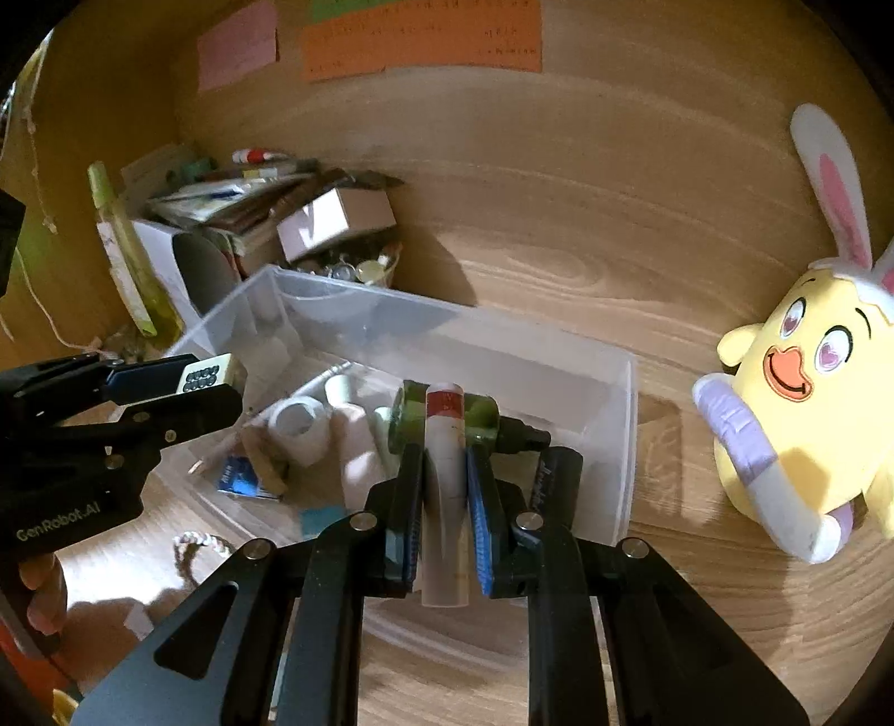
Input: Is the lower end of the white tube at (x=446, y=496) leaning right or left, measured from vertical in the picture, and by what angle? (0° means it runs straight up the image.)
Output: 1° left
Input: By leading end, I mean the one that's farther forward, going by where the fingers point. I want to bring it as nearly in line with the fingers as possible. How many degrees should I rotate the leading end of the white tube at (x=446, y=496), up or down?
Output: turn it 41° down
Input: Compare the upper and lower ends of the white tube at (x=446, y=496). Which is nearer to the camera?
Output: the lower end
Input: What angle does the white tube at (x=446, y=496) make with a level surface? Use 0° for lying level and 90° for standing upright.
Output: 9°
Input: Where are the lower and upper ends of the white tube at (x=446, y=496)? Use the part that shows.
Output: (x=444, y=606) and (x=446, y=384)
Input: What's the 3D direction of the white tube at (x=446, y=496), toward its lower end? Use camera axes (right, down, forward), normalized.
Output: x=0.00, y=0.82, z=-0.58
